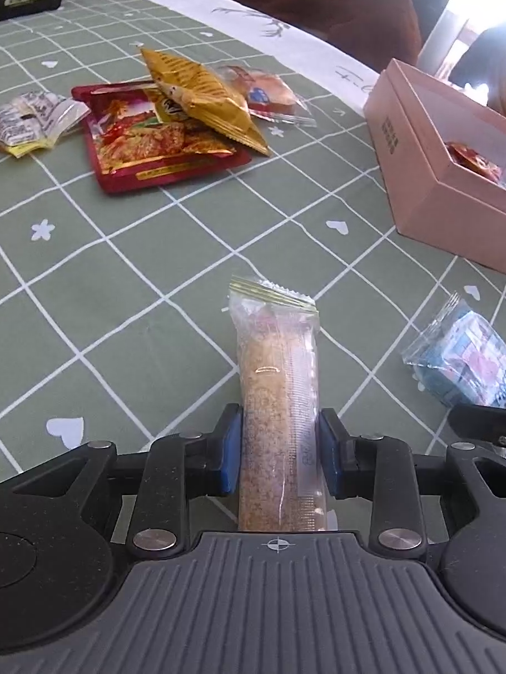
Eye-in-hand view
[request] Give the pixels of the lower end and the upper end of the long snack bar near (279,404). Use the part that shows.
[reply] (279,532) and (279,275)
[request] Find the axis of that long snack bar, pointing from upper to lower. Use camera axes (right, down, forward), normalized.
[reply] [-0.03, 0.90, -0.43]
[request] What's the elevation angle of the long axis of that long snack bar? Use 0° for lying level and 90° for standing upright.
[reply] 5°
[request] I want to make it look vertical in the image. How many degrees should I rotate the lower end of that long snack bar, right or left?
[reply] 0°
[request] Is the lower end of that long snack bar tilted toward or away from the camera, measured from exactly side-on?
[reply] toward
